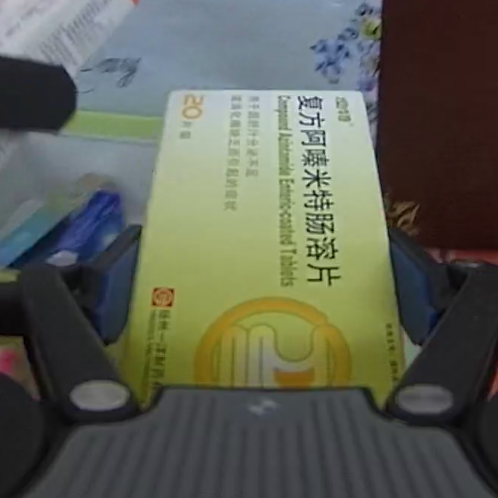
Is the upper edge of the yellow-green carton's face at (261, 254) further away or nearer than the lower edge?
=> further away
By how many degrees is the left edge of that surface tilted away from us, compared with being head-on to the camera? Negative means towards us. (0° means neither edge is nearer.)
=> 1
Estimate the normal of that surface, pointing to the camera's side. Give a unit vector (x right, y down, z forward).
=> x=-0.03, y=-0.52, z=-0.85
